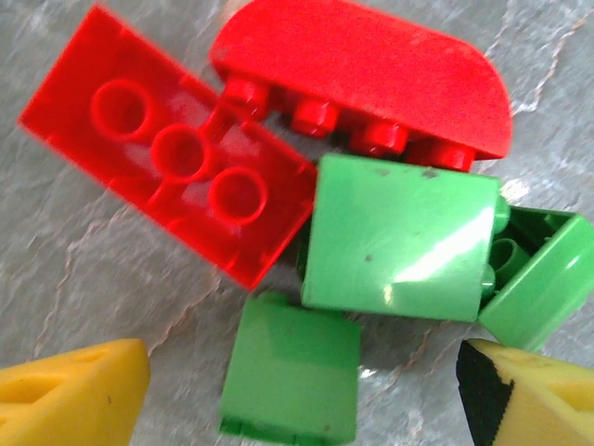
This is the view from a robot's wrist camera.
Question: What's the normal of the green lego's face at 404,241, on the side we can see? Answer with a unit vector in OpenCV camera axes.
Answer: [0.00, 0.07, -1.00]

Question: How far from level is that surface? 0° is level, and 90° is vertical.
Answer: 4 degrees

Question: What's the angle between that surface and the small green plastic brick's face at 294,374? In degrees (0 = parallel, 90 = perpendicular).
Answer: 37 degrees

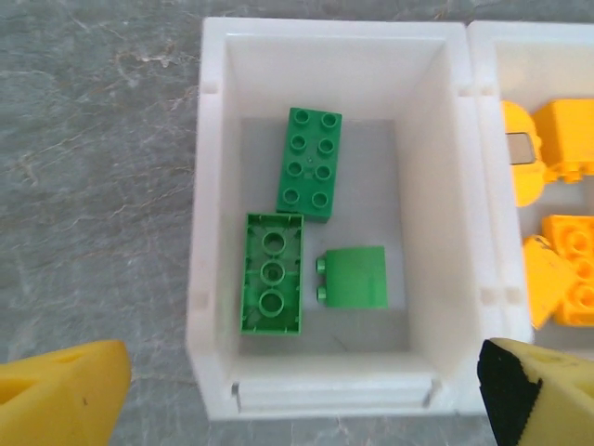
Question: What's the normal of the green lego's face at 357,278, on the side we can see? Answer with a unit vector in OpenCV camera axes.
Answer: [-0.32, -0.15, -0.93]

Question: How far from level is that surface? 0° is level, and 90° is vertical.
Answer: 21 degrees

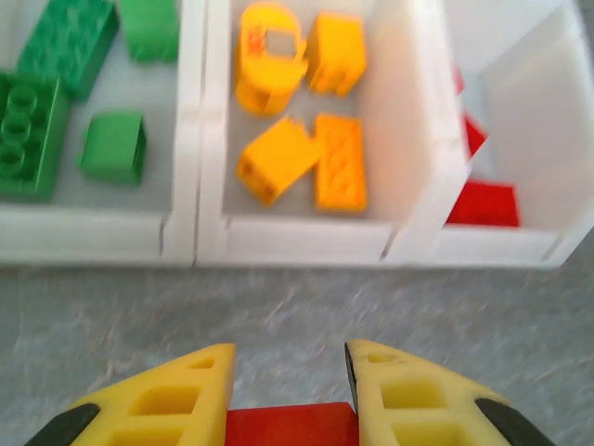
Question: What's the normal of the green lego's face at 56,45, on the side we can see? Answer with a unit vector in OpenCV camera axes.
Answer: [0.40, -0.21, -0.89]

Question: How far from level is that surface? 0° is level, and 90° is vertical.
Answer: 7 degrees

